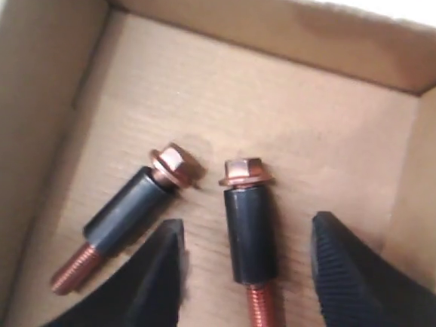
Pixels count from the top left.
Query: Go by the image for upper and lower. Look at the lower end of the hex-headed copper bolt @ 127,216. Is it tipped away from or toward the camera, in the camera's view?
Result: Away.
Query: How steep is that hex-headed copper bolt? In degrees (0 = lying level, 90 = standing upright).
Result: 6 degrees.
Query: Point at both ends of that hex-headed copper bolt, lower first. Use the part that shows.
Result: 55,293 and 187,152
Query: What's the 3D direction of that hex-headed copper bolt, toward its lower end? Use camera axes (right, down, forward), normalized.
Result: x=-0.68, y=0.71, z=0.17
